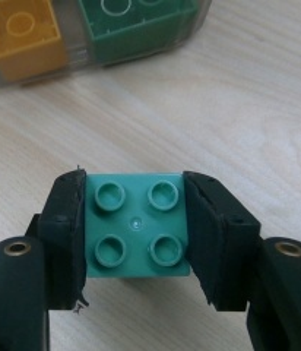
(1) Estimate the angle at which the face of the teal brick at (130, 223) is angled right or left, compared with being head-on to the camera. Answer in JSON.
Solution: {"direction": "right", "degrees": 4}
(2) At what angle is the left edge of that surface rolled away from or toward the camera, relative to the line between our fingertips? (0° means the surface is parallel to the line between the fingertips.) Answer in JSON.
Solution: {"direction": "none", "degrees": 0}
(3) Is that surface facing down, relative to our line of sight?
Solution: no
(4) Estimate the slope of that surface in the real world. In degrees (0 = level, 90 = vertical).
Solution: 5°
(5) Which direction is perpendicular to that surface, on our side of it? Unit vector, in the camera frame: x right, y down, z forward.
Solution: (0.13, -0.32, -0.94)
